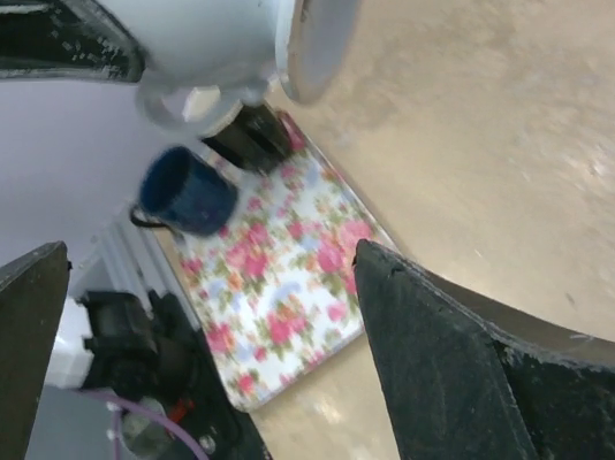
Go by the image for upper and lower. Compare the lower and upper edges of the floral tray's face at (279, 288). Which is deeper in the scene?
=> the upper edge
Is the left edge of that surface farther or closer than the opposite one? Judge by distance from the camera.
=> farther
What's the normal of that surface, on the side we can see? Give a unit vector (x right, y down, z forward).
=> (-0.50, -0.37, -0.78)
